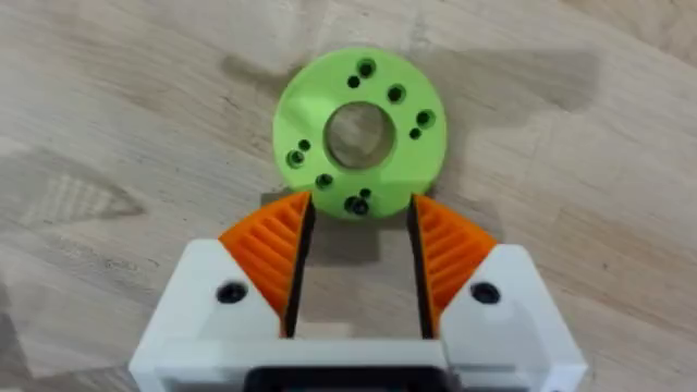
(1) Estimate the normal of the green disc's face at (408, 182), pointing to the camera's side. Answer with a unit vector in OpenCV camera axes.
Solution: [0.01, 0.24, -0.97]
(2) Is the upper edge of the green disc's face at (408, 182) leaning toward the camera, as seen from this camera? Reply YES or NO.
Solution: YES
